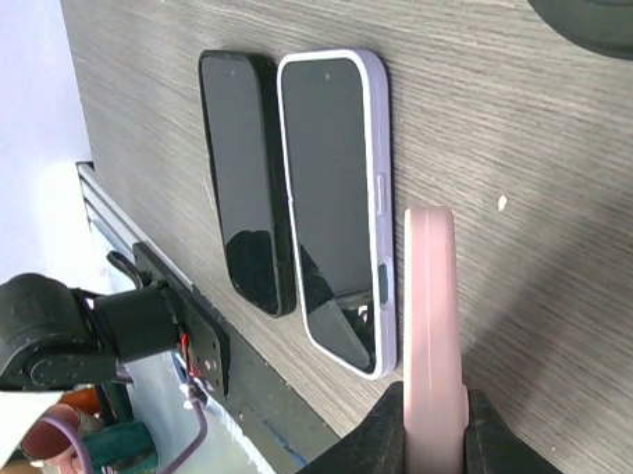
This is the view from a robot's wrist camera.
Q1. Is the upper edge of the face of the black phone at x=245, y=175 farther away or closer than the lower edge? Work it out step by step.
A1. Normal (right, down, forward): (-0.85, 0.19, -0.50)
Result: Closer

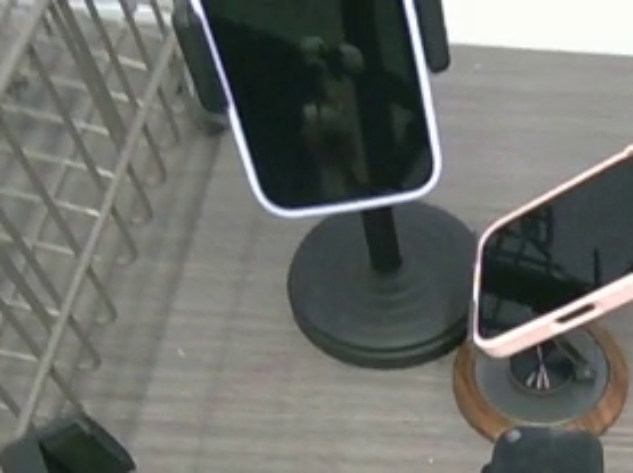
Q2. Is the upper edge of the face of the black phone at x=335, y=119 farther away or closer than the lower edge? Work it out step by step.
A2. Normal (right, down, forward): (-0.06, 0.43, -0.90)
Result: Closer

